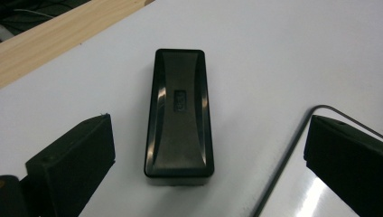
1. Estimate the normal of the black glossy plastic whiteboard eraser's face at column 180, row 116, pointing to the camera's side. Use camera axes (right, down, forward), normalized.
[0.06, -0.49, -0.87]
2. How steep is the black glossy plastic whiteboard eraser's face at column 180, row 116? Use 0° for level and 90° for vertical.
1°
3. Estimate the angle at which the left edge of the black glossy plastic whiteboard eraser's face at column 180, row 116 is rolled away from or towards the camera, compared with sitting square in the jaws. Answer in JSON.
{"direction": "towards", "degrees": 3}
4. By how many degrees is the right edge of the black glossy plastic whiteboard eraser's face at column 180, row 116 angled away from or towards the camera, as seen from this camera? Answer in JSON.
{"direction": "none", "degrees": 0}
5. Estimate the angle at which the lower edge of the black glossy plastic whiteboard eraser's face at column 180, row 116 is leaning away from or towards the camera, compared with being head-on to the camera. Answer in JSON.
{"direction": "towards", "degrees": 27}
